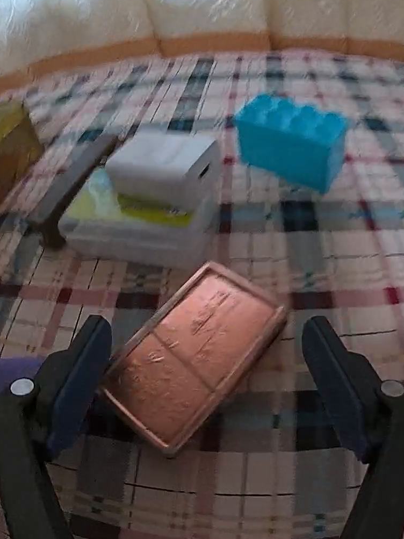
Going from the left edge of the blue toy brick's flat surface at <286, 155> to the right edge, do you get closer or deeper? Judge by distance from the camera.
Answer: closer
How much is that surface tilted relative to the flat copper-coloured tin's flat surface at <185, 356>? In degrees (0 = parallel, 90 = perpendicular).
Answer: 88°
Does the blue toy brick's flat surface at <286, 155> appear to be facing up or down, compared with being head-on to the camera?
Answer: down
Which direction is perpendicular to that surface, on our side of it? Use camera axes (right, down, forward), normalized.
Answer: (-0.60, 0.71, -0.37)
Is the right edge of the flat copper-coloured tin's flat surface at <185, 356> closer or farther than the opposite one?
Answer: closer
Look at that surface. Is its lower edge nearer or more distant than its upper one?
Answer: nearer
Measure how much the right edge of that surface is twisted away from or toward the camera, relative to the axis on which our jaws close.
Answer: 6° toward
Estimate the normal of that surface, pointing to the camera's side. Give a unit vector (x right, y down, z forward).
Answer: (-0.10, -0.55, -0.83)
